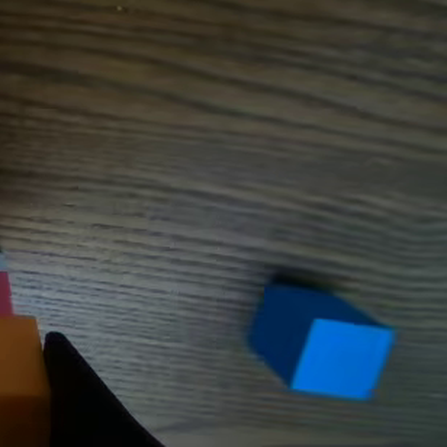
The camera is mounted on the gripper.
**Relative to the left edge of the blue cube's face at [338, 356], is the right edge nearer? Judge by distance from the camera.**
no

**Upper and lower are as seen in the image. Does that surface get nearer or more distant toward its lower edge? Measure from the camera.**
more distant

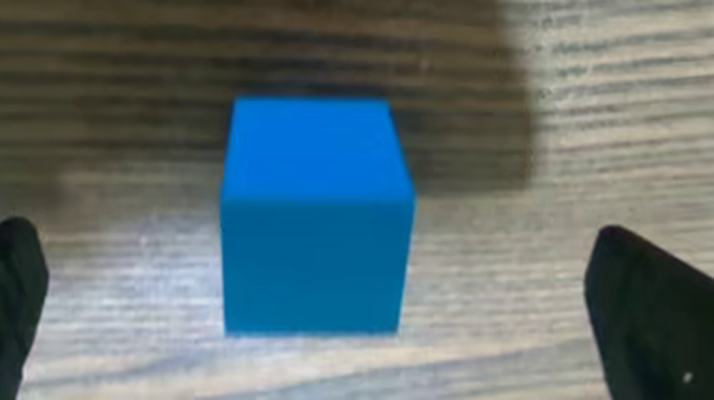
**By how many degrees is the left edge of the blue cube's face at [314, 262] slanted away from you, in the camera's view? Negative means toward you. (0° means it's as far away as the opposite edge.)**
-3

